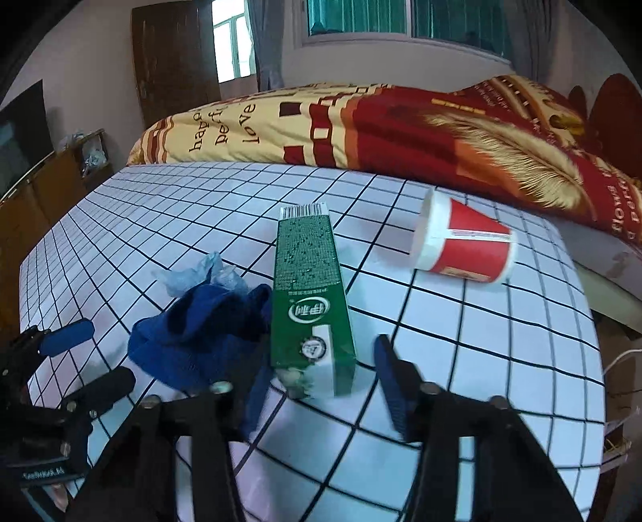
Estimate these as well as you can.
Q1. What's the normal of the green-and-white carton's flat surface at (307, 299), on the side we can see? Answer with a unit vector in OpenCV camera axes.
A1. (-0.06, -0.73, -0.68)

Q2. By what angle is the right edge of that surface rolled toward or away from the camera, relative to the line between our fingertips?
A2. 3° toward

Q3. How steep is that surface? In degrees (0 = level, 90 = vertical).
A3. 1°

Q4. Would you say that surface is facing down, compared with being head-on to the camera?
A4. No

